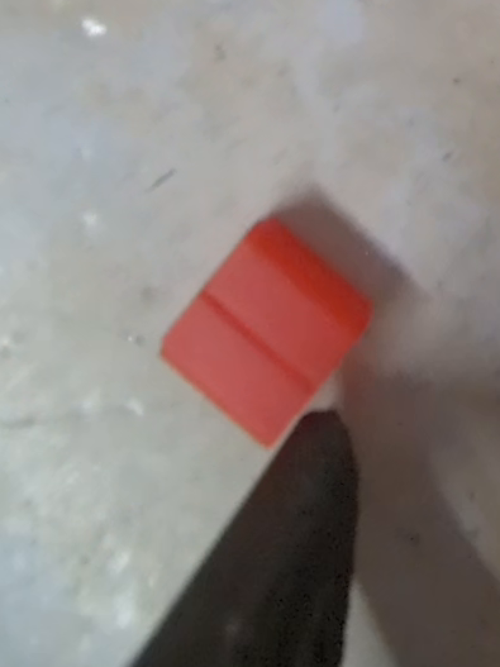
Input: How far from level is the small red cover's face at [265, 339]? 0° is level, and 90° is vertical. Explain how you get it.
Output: Normal (right, down, forward): (-0.28, 0.33, -0.90)
Up: (-0.22, 0.32, -0.92)
Result: 3 degrees
